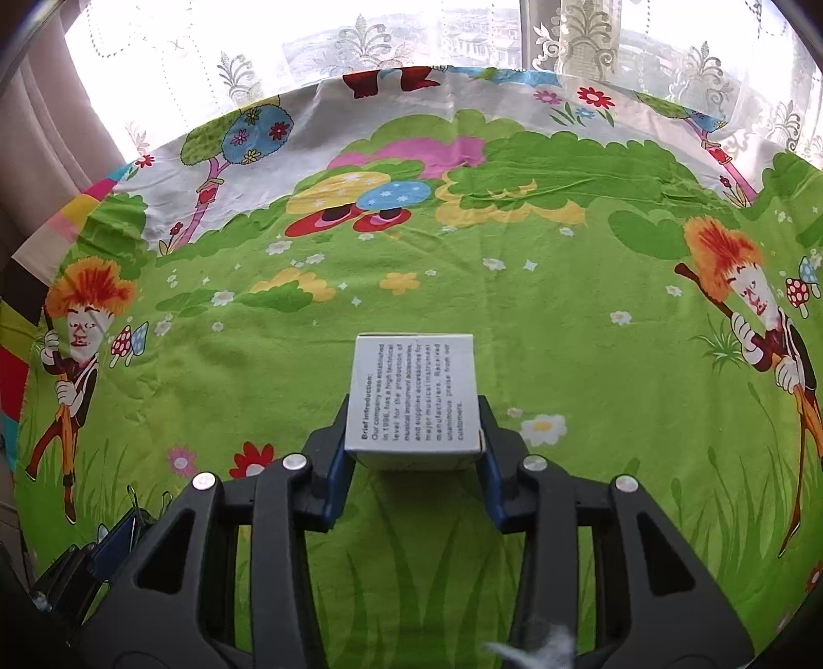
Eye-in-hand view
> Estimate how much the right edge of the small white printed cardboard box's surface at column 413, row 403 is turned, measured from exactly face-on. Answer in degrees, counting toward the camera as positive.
3
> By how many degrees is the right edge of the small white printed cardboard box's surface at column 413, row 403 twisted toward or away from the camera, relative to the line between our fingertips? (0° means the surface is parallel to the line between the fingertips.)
Toward by 2°.
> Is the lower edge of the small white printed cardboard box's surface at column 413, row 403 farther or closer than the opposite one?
Closer.
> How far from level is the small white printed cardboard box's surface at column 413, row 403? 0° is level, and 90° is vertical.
6°.
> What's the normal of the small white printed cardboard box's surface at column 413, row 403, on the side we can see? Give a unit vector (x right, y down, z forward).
[-0.05, -0.53, -0.85]
